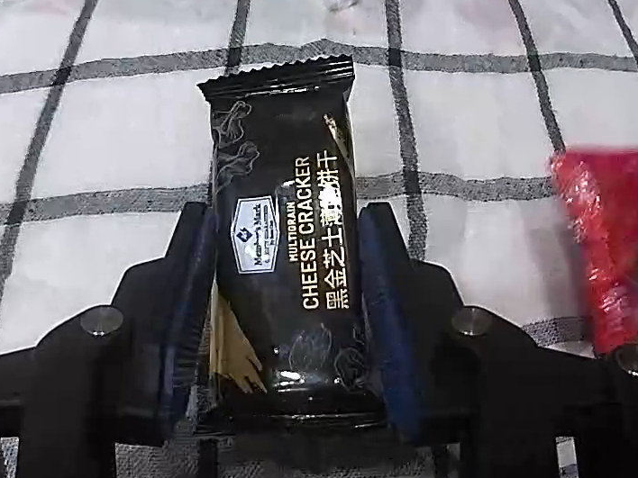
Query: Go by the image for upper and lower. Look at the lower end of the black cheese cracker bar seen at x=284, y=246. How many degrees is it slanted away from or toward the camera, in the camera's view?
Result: 18° toward the camera
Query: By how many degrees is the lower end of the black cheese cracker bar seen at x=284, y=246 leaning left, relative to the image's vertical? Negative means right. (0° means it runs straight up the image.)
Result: -1
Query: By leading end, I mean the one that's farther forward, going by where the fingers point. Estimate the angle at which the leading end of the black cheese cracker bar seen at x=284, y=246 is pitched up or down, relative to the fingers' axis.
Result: 41° up
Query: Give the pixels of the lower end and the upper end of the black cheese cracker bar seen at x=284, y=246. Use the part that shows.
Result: x=289, y=432 and x=280, y=58
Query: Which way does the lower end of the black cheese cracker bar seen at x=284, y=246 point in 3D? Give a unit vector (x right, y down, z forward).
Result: (0.05, 0.96, -0.29)
